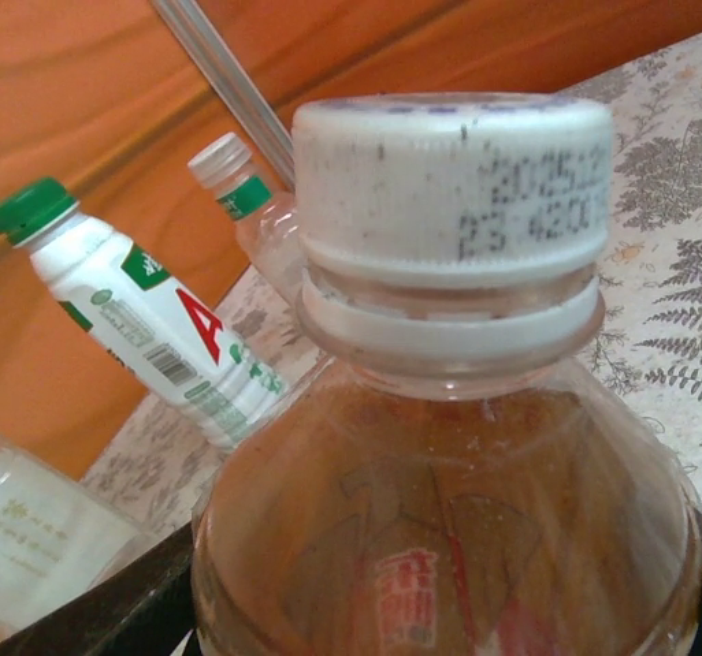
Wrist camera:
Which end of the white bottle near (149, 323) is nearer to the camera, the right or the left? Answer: the left end
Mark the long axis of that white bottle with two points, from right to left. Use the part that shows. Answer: (263, 427) and (11, 196)
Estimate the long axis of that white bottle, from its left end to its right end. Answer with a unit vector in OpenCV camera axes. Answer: [0.59, 0.71, 0.38]
